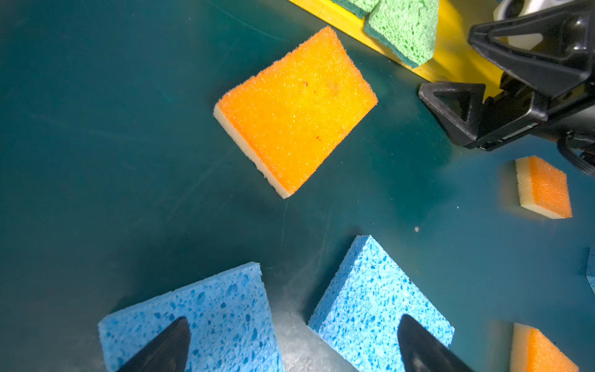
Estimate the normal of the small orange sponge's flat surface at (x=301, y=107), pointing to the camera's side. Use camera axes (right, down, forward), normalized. (0.42, -0.17, -0.89)
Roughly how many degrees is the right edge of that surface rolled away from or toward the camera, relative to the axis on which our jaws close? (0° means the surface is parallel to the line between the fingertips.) 23 degrees away.
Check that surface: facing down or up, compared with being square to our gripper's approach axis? Up.
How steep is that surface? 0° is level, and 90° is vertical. 1 degree.
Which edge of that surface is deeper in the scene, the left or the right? Right.
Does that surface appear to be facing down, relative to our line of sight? Nope.
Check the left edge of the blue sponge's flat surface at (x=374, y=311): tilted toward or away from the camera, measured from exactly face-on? Toward.
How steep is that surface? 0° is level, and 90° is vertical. 1 degree.
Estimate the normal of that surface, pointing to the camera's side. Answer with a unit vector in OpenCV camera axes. (0.42, -0.19, -0.89)
